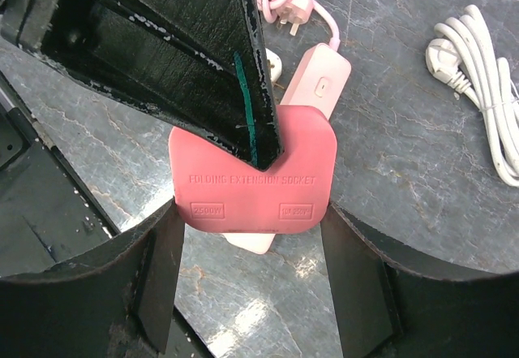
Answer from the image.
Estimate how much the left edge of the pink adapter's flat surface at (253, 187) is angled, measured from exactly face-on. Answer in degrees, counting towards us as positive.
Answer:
0
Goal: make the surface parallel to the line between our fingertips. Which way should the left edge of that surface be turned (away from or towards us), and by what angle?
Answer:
turn it away from us by 1°
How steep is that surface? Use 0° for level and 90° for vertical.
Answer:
33°
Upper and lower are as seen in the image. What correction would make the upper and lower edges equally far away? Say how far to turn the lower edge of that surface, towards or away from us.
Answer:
turn it towards us by 29°
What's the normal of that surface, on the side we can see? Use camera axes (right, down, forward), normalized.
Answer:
(0.02, 0.46, -0.89)
